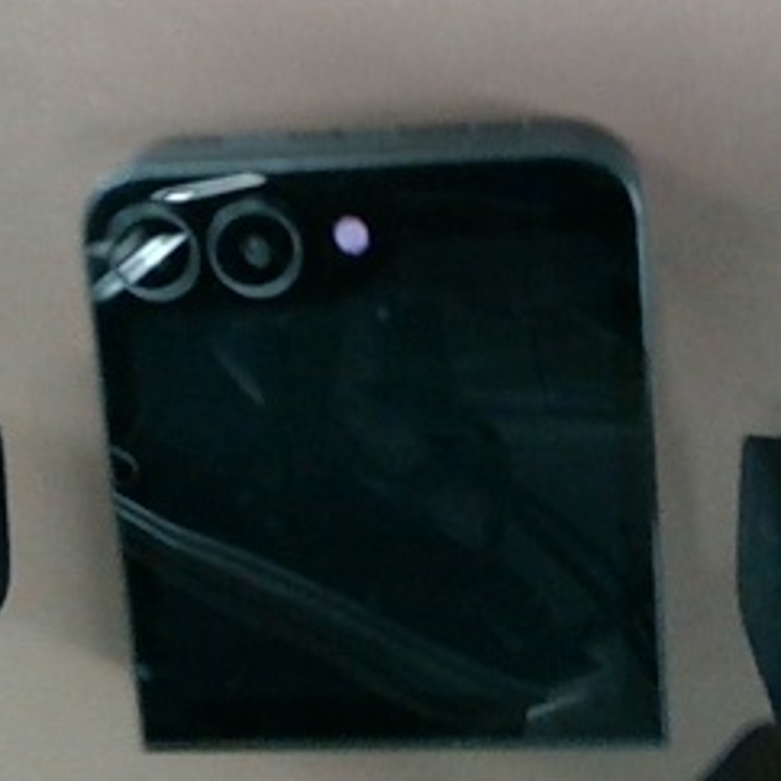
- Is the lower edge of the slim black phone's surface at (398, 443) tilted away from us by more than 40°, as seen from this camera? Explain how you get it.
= Normal (right, down, forward): [-0.11, 0.43, -0.90]
Result: no
